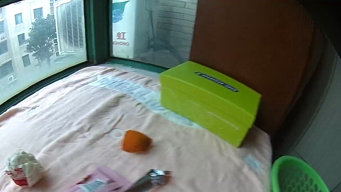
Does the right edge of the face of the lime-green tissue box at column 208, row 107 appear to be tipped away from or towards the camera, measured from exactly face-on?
Towards
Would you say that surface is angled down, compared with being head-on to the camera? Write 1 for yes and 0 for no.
1
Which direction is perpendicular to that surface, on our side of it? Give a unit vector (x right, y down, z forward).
x=-0.54, y=0.38, z=-0.75
